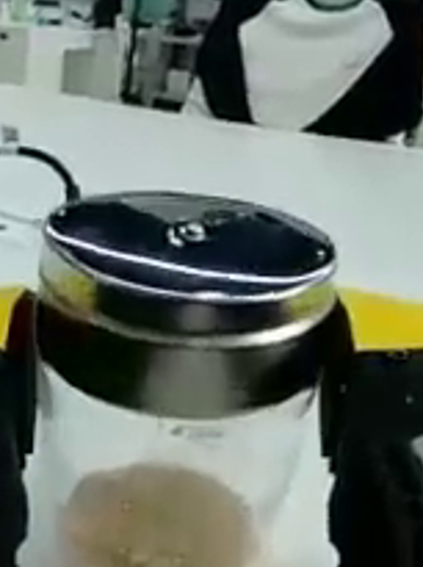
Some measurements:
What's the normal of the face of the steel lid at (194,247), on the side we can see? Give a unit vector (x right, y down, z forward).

[0.13, -0.84, -0.52]

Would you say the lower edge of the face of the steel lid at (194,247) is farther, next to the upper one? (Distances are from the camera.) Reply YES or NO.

NO

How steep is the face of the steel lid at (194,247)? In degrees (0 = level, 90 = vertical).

6 degrees.

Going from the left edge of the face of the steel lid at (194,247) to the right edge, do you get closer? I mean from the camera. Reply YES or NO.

NO

